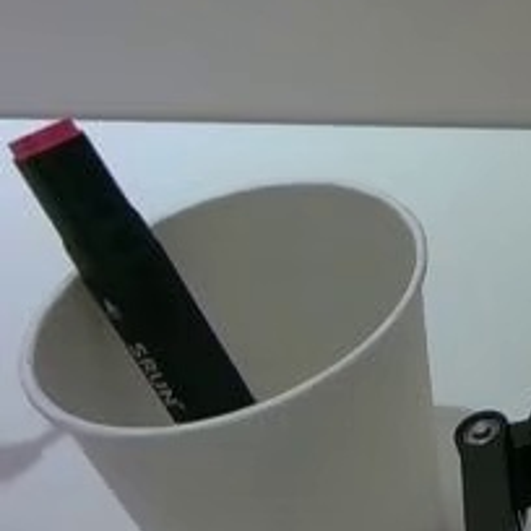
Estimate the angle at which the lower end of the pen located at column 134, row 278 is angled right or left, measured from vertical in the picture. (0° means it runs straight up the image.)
Right by 33 degrees
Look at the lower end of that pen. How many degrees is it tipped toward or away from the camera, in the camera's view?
Away by 9 degrees
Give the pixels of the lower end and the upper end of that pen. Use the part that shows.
column 227, row 420 and column 37, row 131
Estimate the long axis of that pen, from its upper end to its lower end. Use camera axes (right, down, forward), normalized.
(0.50, 0.84, 0.19)
